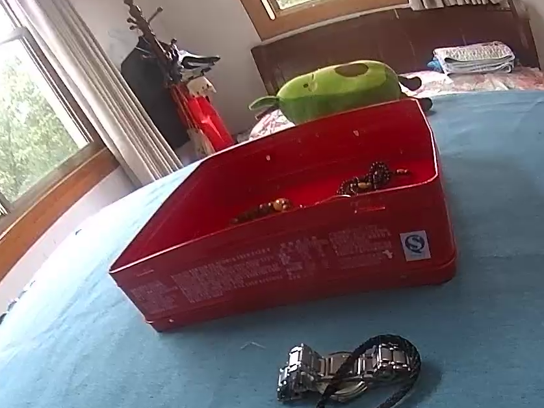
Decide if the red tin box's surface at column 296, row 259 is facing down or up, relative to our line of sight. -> Down
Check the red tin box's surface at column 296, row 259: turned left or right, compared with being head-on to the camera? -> Left
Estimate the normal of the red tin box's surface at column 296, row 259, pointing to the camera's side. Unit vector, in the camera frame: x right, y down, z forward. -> (-0.24, 0.45, -0.86)
